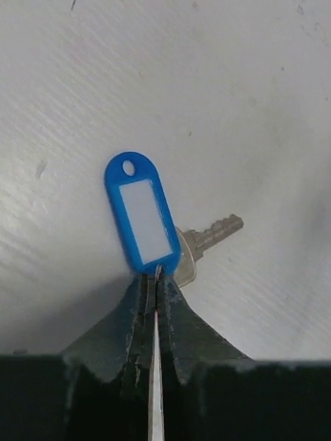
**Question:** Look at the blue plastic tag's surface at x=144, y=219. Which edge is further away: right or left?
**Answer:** right

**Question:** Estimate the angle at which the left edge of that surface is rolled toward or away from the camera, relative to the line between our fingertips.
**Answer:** toward by 34°

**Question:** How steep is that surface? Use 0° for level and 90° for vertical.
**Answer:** 2°

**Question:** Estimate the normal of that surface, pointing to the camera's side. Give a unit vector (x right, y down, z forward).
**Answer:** x=0.56, y=-0.15, z=-0.82

